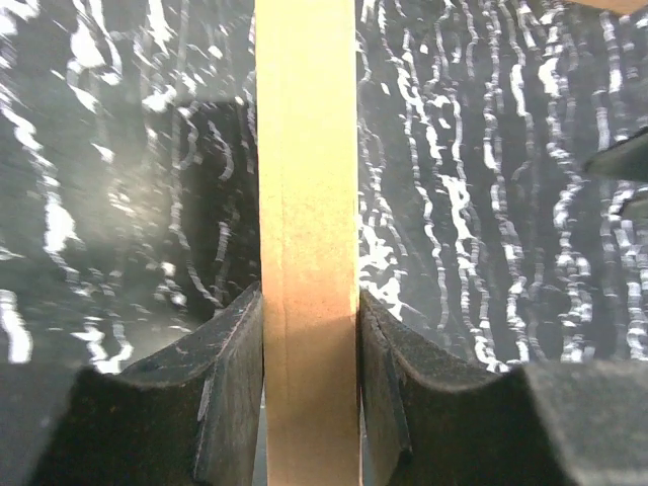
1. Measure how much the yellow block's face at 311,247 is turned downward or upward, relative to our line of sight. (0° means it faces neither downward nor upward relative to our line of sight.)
down by 3°
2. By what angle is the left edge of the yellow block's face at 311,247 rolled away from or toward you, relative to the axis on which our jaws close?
0°
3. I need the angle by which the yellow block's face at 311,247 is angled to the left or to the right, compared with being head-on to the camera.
left by 2°
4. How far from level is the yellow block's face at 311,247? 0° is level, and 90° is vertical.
26°
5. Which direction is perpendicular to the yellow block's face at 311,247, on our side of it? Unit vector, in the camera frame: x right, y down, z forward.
[0.00, 0.03, -1.00]
